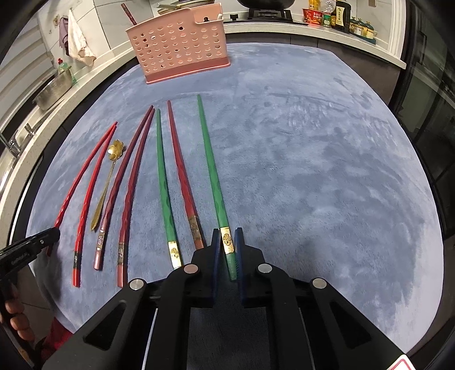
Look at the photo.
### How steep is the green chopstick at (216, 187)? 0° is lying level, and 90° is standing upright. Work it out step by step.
Ends: lower (235, 279); upper (198, 95)
Axis, upper to lower (right, down, forward): (0.20, 0.81, -0.55)
Up: (-0.14, -0.52, -0.84)
Result: 1 deg

